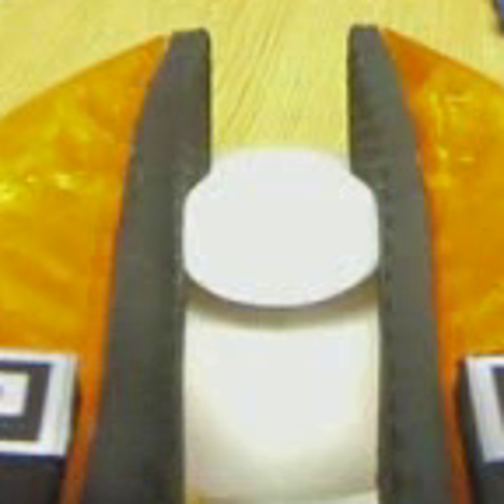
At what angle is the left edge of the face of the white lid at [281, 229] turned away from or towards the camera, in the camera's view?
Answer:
Away from the camera by 2 degrees.
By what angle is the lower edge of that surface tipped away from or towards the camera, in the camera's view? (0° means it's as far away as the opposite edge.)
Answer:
Towards the camera by 39 degrees.
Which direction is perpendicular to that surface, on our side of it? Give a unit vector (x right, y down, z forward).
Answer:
(-0.04, -0.61, -0.79)
